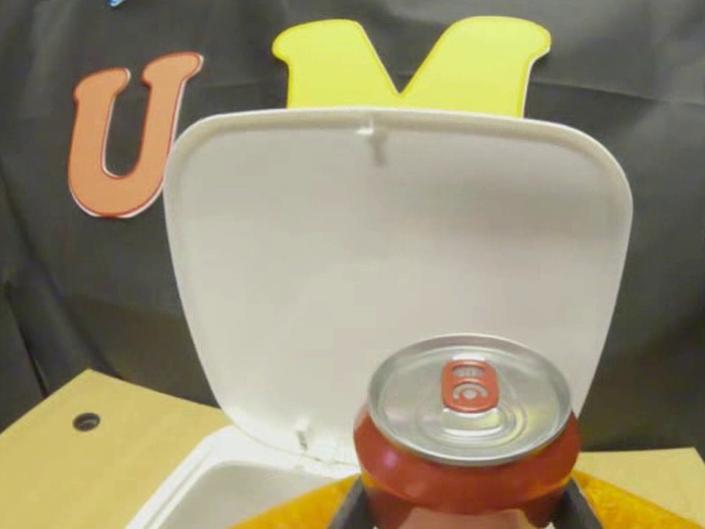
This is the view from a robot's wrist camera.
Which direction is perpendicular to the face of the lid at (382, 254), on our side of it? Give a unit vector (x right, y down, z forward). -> x=-0.27, y=0.40, z=-0.88
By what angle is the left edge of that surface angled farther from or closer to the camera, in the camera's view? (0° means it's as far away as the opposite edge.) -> 13° farther from the camera
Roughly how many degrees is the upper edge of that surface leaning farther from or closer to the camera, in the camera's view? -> 22° closer to the camera
